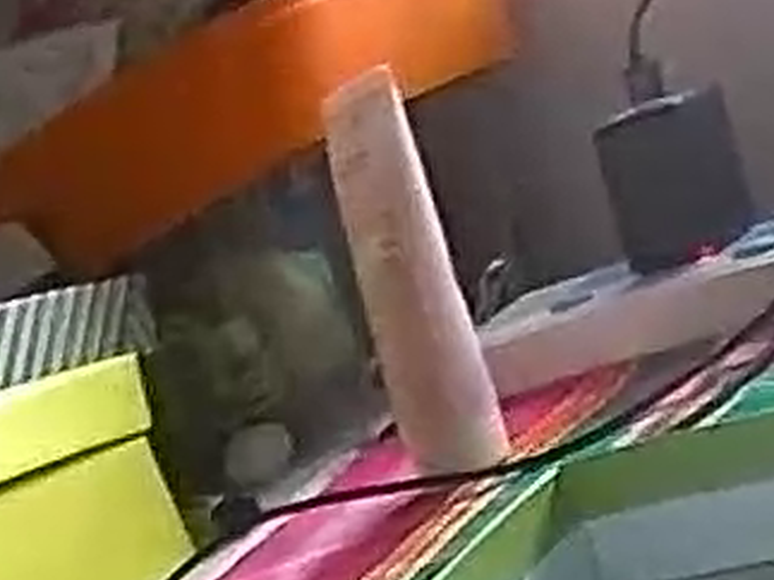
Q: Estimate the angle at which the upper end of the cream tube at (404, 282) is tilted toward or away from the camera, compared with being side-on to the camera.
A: toward by 2°
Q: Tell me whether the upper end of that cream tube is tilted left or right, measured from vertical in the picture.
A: left
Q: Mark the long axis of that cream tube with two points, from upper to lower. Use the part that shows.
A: (351, 81) and (470, 483)
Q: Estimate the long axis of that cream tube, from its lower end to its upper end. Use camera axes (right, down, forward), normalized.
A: (-0.36, -0.93, -0.04)
